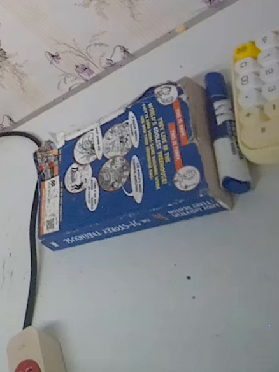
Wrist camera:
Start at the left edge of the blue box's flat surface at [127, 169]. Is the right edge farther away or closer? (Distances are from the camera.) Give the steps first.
Normal (right, down, forward): x=-0.62, y=-0.40, z=-0.67
Result: closer
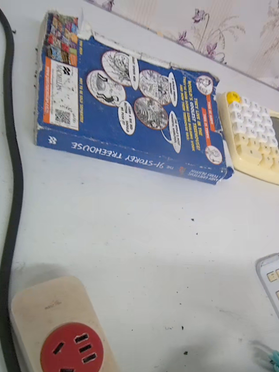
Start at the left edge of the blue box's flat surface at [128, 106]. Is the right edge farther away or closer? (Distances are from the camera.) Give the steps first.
Normal (right, down, forward): x=0.36, y=-0.50, z=-0.79
Result: farther away
